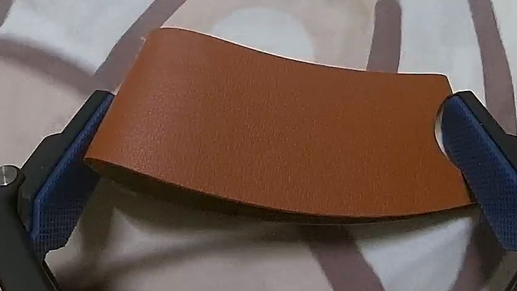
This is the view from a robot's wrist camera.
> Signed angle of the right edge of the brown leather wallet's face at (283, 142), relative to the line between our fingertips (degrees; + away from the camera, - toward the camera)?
16
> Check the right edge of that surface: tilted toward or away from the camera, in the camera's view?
away
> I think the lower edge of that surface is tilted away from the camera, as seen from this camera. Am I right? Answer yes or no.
no
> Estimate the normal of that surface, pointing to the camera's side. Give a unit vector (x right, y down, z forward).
(0.22, -0.35, -0.91)
